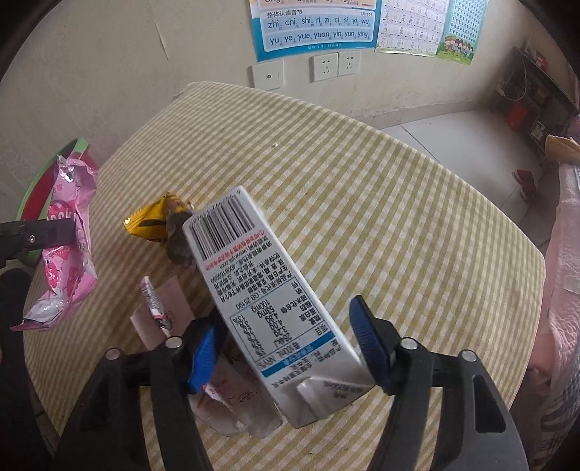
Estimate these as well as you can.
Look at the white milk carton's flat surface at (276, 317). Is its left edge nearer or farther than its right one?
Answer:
farther
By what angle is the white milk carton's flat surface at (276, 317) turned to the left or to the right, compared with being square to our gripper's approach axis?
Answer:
left by 7 degrees
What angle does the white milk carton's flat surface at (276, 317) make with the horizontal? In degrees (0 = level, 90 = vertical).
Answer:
3 degrees
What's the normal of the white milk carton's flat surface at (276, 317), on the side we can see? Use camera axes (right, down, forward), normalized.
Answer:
[-0.10, -0.43, -0.90]
